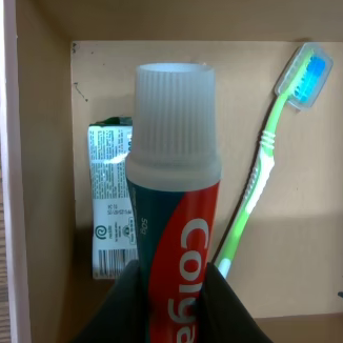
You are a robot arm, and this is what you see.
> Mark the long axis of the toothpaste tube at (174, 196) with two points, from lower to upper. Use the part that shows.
(171, 342) and (178, 63)
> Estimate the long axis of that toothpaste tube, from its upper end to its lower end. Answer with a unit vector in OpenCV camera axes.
(-0.02, 0.96, 0.29)
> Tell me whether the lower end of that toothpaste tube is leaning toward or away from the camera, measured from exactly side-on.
Away from the camera
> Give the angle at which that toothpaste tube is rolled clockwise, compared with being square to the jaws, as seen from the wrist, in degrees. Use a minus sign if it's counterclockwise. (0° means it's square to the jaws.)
1
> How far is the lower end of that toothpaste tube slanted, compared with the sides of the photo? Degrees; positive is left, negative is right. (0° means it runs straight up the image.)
1
